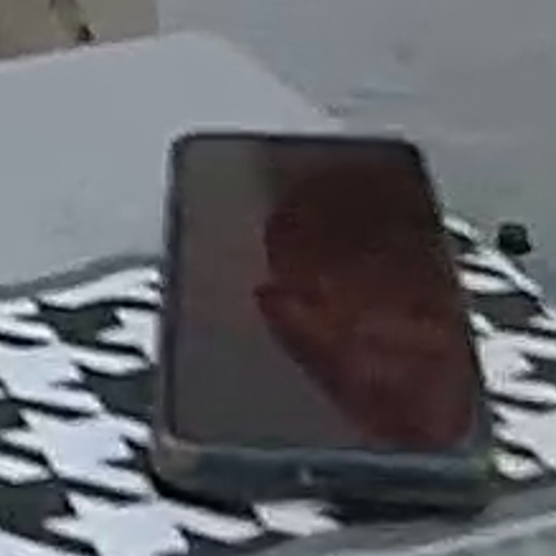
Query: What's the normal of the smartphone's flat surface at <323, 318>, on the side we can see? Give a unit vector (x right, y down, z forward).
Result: (0.03, -0.88, -0.48)
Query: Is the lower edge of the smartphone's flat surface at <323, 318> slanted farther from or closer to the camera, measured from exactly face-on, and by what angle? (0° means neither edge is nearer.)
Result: 60 degrees closer
